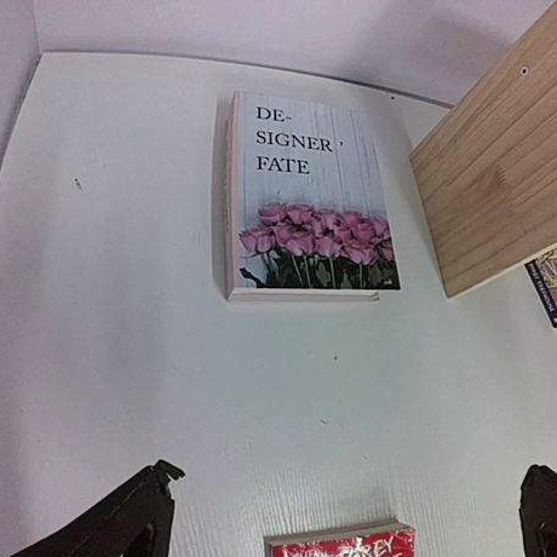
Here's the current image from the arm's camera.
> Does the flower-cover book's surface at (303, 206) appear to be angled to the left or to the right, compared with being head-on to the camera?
To the right
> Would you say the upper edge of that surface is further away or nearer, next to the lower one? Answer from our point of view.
Further away
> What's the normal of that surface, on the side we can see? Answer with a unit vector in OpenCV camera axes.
(0.25, -0.34, -0.91)
